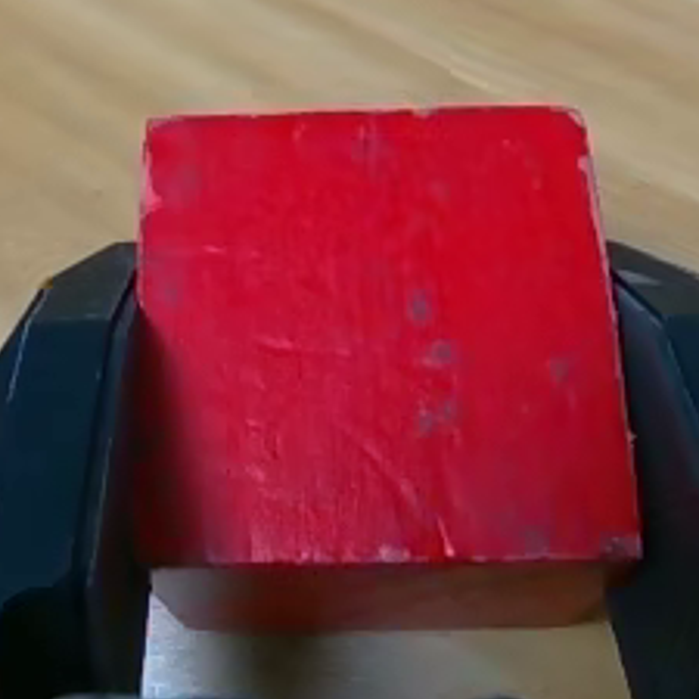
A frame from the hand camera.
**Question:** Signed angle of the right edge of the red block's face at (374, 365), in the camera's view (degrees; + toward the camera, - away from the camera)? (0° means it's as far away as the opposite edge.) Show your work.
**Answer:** Normal (right, down, forward): [0.02, -0.33, -0.94]
Result: -3

